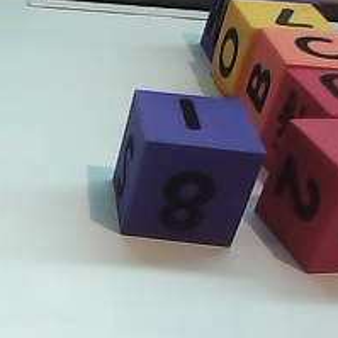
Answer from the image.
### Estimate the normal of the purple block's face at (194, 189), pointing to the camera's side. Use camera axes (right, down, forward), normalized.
(0.13, 0.51, -0.85)

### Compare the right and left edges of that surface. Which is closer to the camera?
Left

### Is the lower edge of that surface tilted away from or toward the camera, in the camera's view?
Away

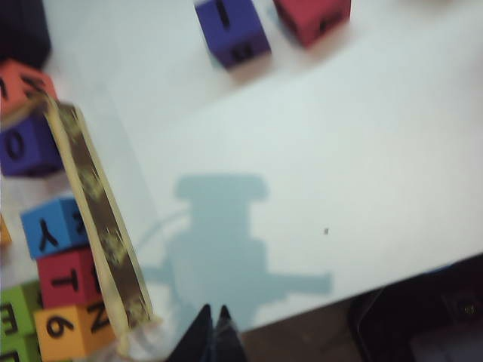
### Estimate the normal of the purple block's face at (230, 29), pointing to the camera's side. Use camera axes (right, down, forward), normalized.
(-0.26, -0.06, -0.96)

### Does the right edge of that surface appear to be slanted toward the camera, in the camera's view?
Yes

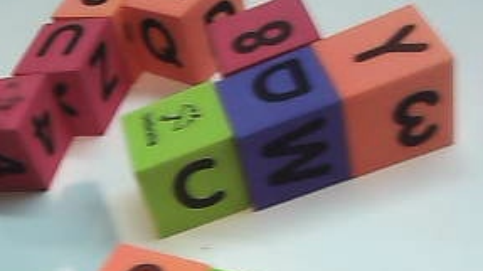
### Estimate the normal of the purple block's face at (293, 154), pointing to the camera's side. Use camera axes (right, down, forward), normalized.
(0.24, 0.57, -0.78)

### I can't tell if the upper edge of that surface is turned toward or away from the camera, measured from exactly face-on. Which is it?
Toward

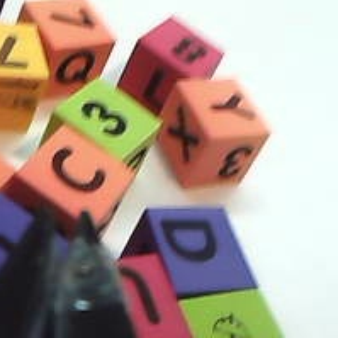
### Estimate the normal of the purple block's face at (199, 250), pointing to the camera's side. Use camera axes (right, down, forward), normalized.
(0.37, -0.65, -0.66)

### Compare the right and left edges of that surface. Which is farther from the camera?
Right

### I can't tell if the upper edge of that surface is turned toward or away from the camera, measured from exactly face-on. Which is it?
Away

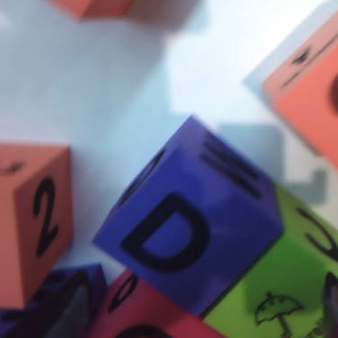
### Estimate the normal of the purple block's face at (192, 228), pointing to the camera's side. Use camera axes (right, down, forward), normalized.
(-0.14, 0.34, -0.93)

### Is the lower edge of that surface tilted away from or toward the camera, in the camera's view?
Away

